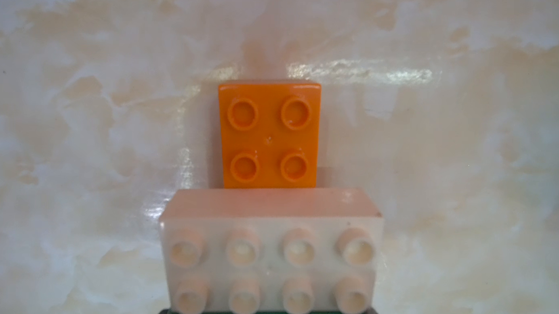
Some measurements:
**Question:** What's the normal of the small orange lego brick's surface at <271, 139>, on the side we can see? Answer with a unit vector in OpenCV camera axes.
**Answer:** (0.09, 0.27, -0.96)

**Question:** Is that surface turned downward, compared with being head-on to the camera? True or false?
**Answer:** True

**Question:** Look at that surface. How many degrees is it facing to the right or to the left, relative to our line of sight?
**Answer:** 3° right

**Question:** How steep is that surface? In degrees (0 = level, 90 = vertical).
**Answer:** 1°

